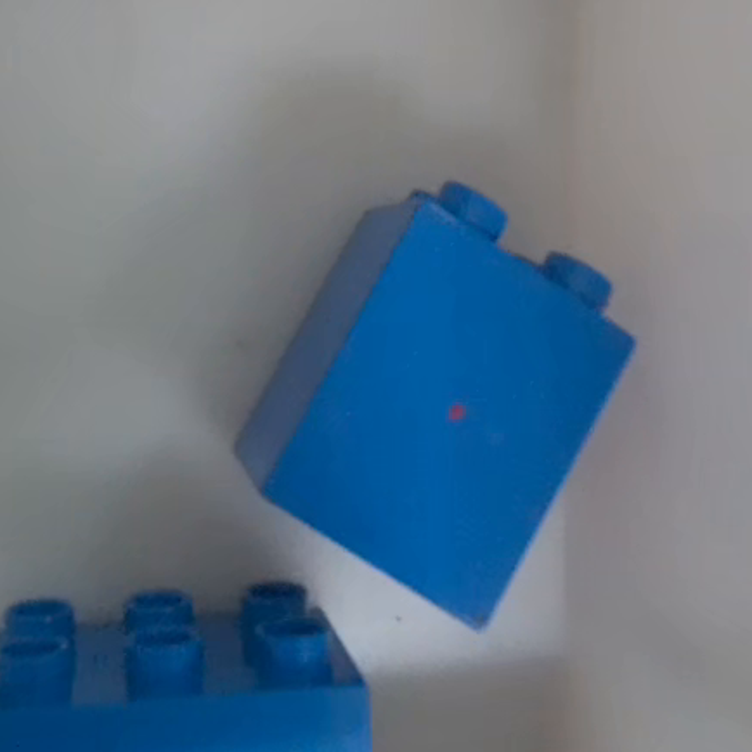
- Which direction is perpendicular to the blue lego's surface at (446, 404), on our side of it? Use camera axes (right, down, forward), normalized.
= (0.19, 0.08, -0.98)
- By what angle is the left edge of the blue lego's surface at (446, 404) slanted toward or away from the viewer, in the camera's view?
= toward by 14°
